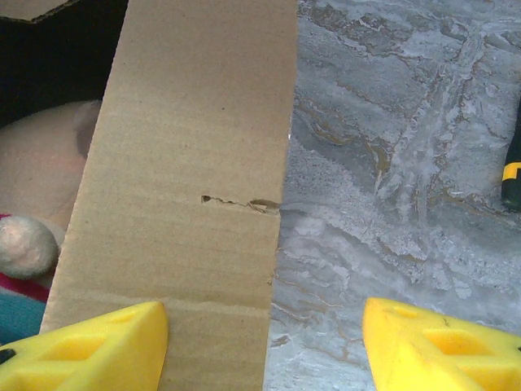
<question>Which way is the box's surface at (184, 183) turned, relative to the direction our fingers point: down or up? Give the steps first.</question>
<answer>Normal (right, down, forward): [0.15, -0.22, -0.96]
Fingers: [0.00, -0.43, 0.91]
Result: Up.</answer>
